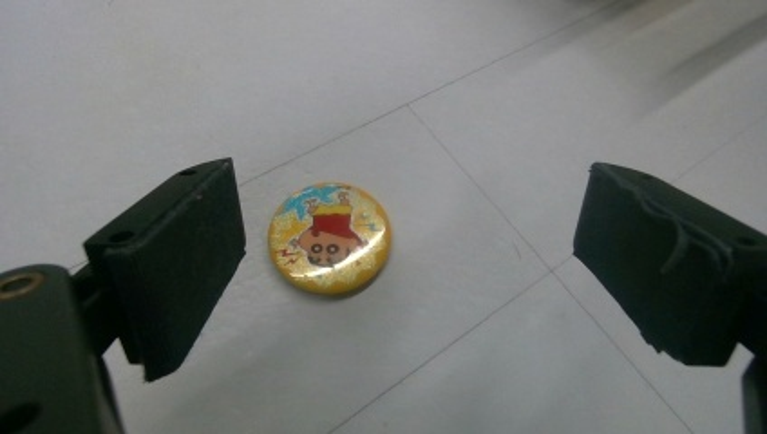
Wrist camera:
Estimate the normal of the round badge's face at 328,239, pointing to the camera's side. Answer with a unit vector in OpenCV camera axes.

[0.06, -0.45, -0.89]

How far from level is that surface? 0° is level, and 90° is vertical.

1 deg

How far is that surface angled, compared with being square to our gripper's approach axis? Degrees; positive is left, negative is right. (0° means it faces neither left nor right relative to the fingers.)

-5

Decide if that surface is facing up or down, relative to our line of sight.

Up

